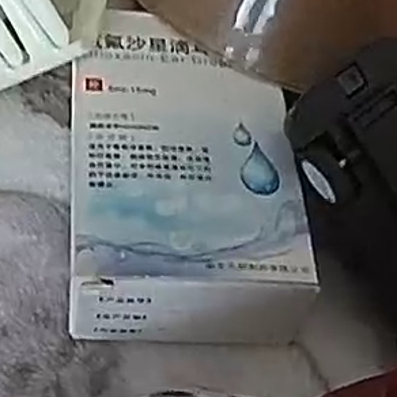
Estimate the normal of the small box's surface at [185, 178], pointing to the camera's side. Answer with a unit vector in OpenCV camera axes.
x=0.18, y=-0.54, z=-0.82
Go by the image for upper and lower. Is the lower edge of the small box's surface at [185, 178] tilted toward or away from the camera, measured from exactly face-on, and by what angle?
toward the camera by 35°
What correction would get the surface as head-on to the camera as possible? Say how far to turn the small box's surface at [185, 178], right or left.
turn it left by 12°
